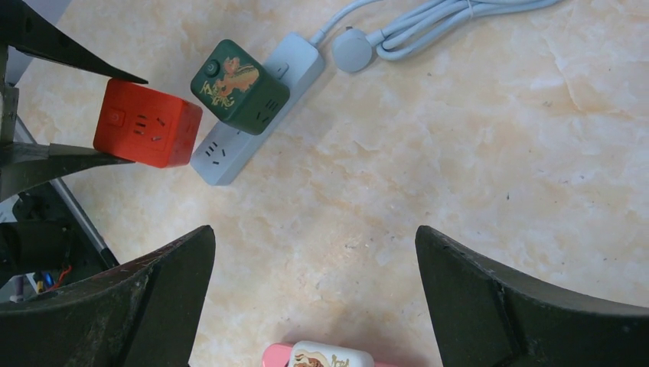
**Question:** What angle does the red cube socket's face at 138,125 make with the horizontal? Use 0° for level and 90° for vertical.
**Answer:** 26°

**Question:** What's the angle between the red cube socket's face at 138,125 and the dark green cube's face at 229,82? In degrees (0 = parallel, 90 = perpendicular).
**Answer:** 26°

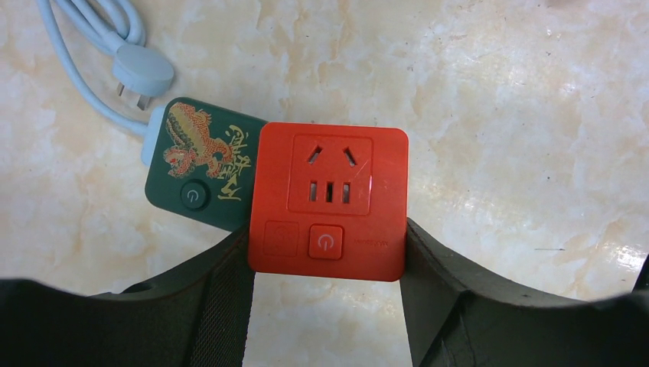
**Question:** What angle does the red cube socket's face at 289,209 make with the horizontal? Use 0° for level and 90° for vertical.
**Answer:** 14°

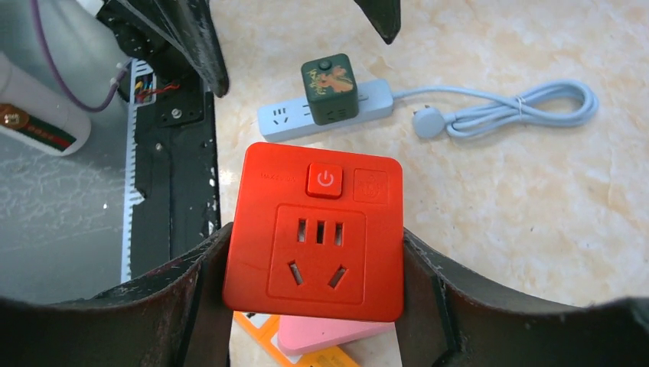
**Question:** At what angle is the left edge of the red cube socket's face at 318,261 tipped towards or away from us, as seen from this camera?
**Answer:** 5° towards

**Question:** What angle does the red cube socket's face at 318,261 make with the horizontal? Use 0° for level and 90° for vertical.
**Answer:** 13°

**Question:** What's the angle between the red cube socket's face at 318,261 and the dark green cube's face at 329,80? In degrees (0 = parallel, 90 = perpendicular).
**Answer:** 14°

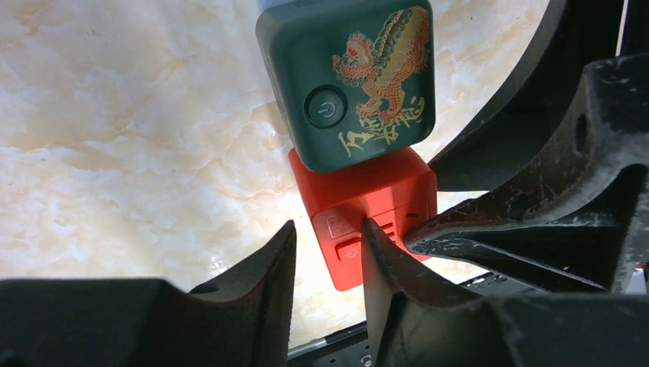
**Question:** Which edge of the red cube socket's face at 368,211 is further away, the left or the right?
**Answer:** right

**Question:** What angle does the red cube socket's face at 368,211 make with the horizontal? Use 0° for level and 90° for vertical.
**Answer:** 4°

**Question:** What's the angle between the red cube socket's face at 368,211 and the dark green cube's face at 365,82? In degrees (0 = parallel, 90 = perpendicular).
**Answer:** 2°

